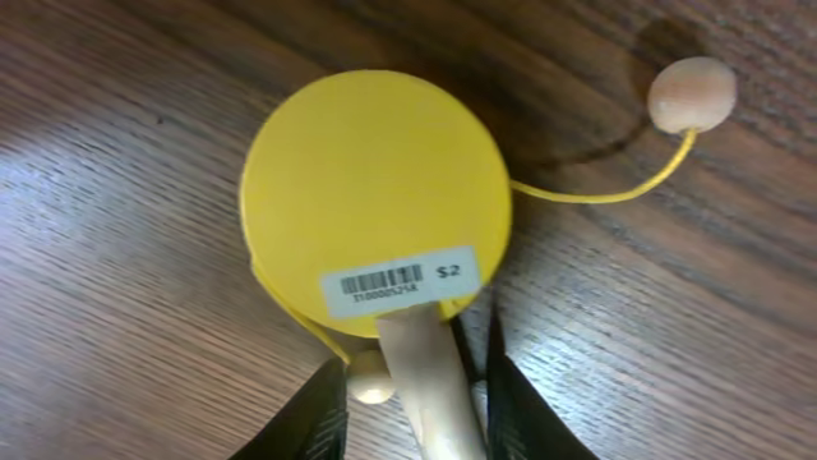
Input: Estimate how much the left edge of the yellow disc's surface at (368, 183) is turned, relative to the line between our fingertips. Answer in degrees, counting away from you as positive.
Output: 1
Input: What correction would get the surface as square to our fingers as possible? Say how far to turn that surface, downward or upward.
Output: Turn it 10 deg downward.
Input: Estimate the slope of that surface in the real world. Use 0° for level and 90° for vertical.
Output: 7 deg.
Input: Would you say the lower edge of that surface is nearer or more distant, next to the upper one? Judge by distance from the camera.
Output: More distant.
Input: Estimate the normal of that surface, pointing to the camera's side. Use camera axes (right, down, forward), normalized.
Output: [-0.01, 0.25, -0.97]
